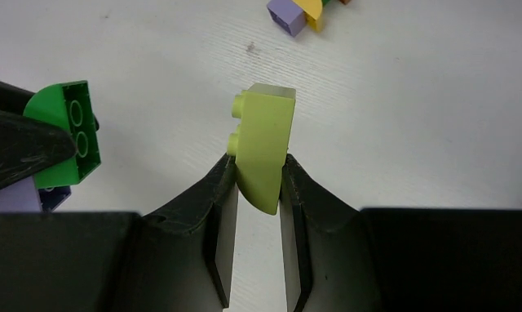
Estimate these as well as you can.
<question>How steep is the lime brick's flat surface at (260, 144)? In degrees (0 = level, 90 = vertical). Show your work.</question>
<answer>Normal (right, down, forward): (-0.10, 0.37, -0.92)
Up: (-0.23, -0.05, -0.97)
Result: 25 degrees.</answer>
